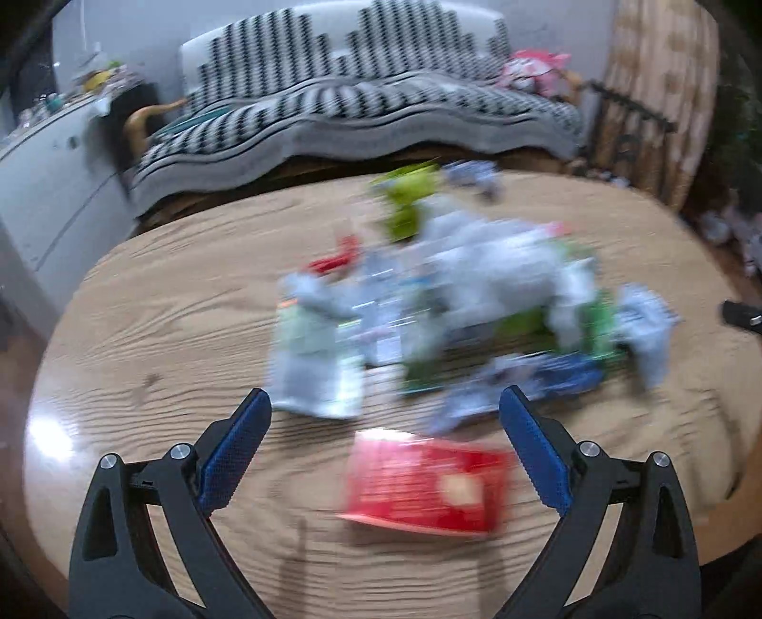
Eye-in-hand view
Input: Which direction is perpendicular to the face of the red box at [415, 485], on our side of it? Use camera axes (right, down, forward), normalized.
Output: (0.00, -0.66, -0.76)
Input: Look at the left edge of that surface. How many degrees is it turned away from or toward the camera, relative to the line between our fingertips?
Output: away by 1°
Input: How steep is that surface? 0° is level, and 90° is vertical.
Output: 4°
